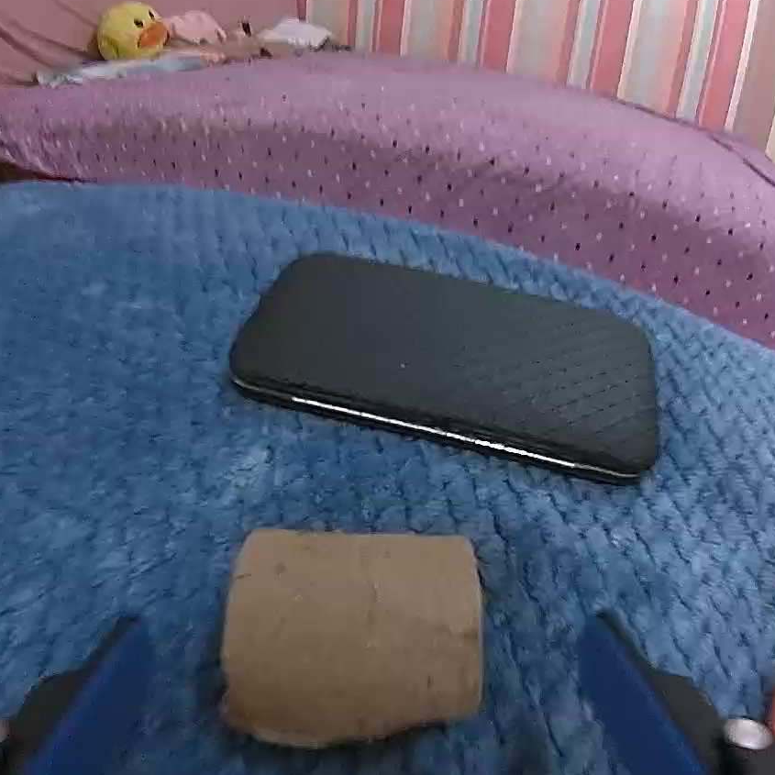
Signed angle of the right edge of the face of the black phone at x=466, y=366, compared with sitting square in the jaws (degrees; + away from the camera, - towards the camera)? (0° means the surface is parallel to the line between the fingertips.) 0
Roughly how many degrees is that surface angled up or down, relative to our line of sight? 44 degrees up
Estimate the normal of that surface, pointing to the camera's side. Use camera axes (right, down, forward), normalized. x=0.04, y=-0.66, z=-0.75
